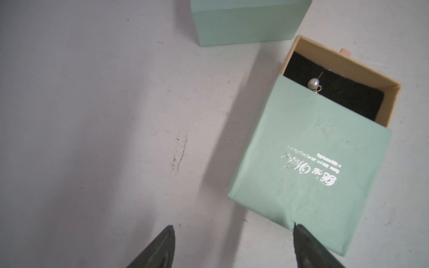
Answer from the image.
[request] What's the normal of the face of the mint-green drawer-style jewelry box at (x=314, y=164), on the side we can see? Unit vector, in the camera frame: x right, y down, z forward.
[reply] x=0.00, y=-0.12, z=-0.99
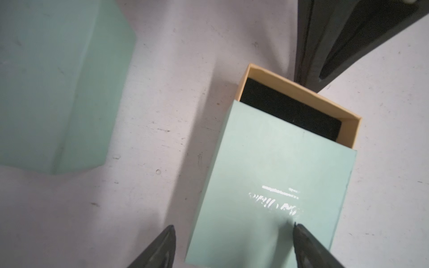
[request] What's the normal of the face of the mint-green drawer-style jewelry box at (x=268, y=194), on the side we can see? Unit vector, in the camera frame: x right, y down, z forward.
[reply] x=0.11, y=0.00, z=-0.99
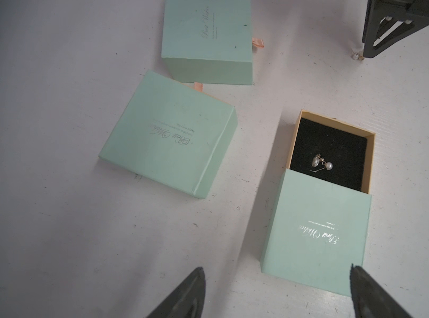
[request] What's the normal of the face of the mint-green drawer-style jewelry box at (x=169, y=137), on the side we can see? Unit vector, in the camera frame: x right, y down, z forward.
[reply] x=-0.12, y=-0.19, z=-0.97
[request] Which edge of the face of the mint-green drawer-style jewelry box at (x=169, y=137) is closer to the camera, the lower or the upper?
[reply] the lower edge
